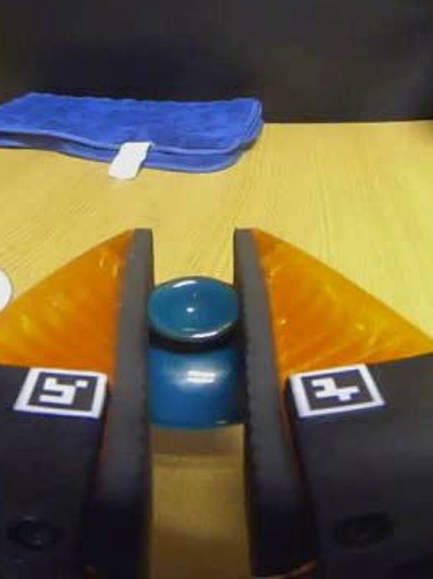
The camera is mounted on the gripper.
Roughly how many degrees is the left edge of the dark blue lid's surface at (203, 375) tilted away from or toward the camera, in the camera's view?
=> away by 1°
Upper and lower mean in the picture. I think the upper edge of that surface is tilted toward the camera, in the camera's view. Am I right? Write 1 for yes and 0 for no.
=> 0
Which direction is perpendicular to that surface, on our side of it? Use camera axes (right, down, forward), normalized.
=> (0.01, -0.46, -0.89)
